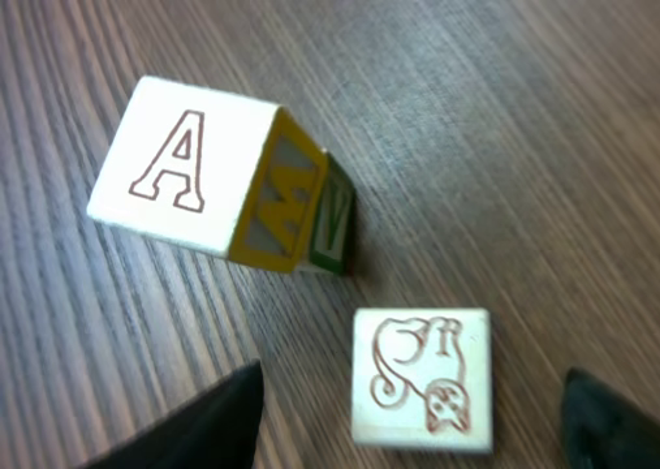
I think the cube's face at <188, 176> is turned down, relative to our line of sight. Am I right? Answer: No
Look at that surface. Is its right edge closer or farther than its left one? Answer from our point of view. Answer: Closer
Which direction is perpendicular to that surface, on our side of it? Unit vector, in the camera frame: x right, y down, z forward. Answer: (-0.28, -0.19, -0.94)
